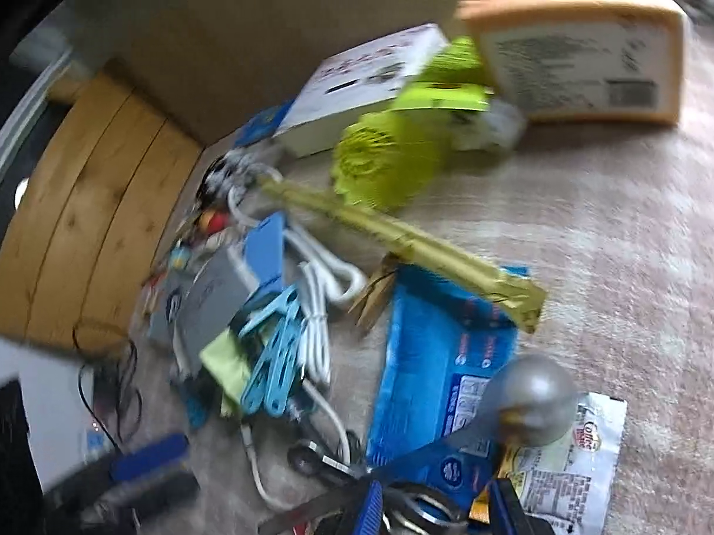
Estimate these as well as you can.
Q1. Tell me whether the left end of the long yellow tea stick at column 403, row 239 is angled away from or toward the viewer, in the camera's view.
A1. Away from the viewer.

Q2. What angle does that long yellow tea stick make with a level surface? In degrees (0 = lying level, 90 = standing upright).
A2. 1°.

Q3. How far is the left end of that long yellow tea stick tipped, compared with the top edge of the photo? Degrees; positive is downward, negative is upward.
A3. -25

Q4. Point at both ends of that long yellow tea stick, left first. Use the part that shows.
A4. column 257, row 180 and column 544, row 314

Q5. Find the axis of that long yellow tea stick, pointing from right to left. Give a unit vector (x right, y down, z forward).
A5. (-0.62, -0.37, 0.69)

